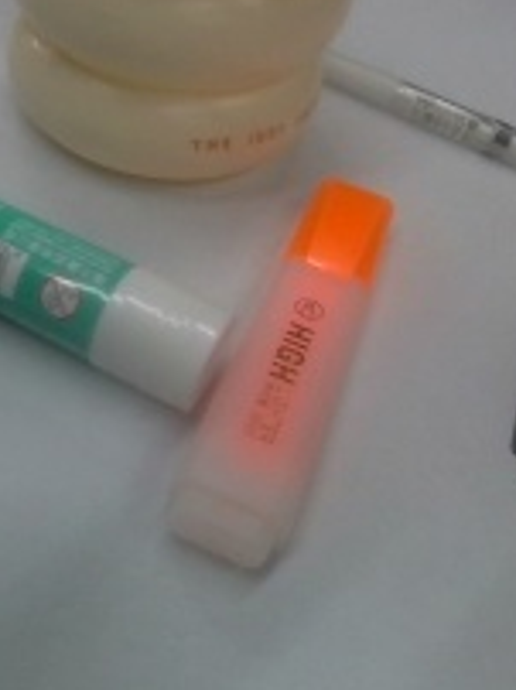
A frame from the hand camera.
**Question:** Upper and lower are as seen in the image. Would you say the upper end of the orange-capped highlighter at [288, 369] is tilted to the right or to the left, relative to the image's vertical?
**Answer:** Right

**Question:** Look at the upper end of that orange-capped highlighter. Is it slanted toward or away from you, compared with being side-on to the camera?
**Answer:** Away

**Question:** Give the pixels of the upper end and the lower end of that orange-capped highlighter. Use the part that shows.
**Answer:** [354, 186] and [220, 556]

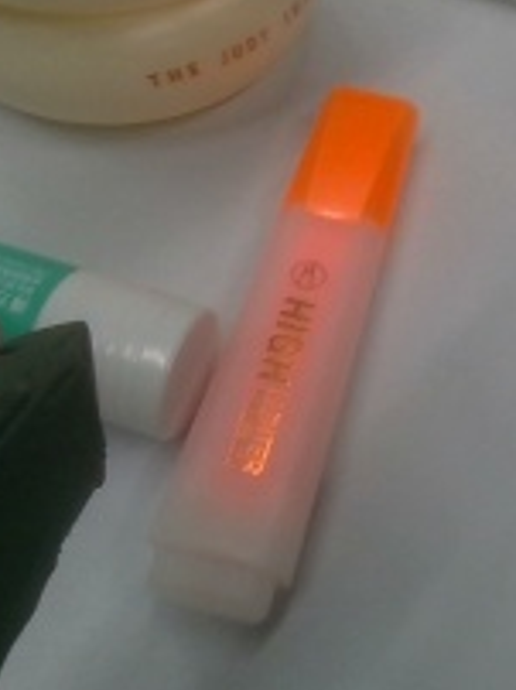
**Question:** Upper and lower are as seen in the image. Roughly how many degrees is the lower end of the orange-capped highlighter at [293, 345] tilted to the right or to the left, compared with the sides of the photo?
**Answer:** Left by 19°

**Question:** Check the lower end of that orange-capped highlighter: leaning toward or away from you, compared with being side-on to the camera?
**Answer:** Toward

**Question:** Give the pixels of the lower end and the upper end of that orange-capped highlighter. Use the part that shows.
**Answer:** [202, 610] and [379, 92]

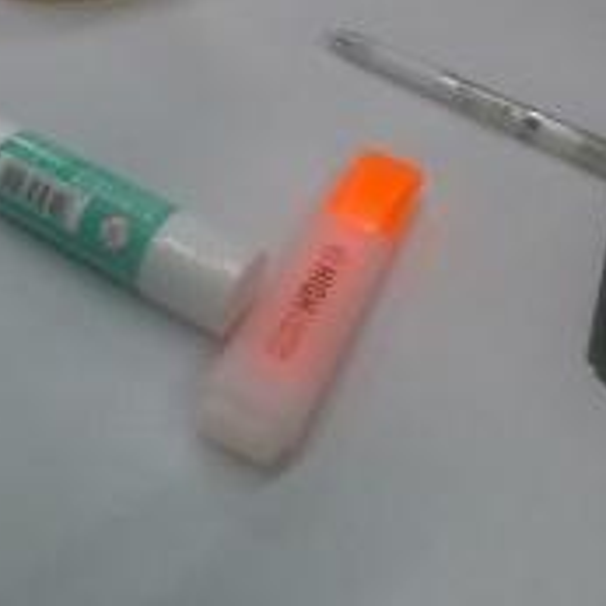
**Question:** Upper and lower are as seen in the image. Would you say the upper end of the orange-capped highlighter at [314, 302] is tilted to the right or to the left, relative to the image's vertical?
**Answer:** Right

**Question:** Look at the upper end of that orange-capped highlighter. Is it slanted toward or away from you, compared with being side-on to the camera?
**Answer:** Away

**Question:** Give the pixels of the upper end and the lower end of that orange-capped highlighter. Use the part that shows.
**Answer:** [396, 156] and [229, 450]

